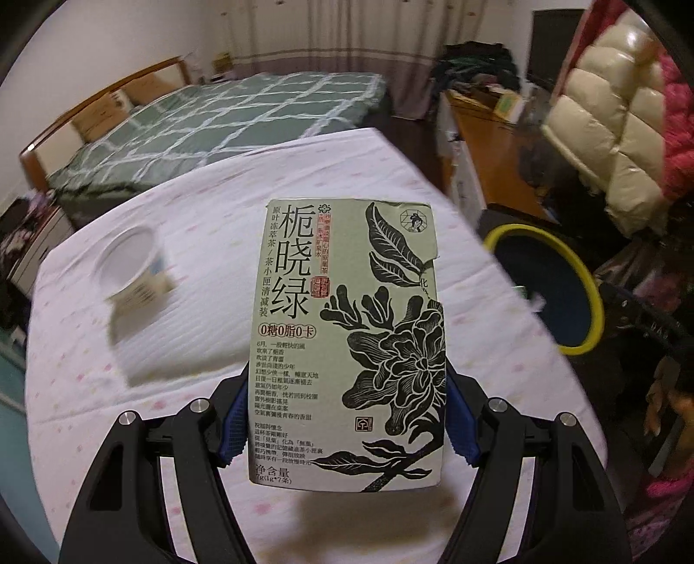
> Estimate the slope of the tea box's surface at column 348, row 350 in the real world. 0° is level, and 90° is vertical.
16 deg
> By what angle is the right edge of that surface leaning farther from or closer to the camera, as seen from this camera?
2 deg farther
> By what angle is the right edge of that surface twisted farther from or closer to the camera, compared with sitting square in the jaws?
0 deg
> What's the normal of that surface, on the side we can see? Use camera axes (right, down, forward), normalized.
x=0.03, y=-0.34, z=-0.94
